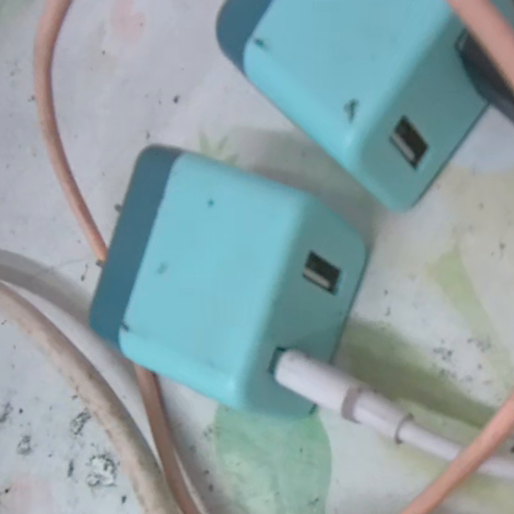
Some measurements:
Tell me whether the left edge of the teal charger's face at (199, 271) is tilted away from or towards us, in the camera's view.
Away from us.
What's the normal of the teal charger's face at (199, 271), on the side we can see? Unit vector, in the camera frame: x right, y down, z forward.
x=-0.61, y=-0.30, z=-0.74
